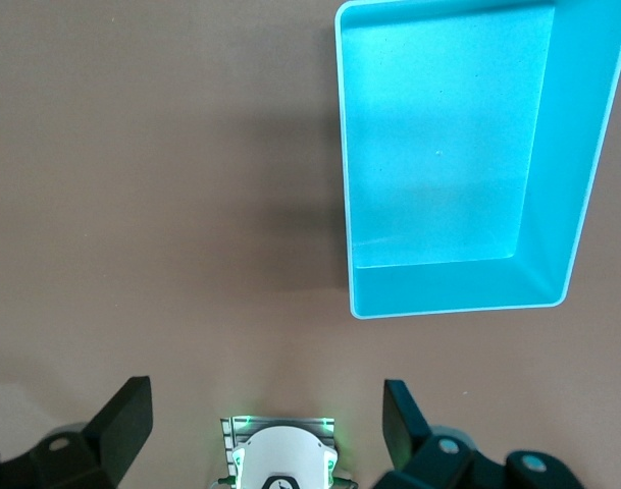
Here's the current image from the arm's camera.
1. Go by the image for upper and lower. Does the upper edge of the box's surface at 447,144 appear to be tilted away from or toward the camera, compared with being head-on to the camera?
toward
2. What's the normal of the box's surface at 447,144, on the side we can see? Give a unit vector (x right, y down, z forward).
[-0.01, 0.42, -0.91]
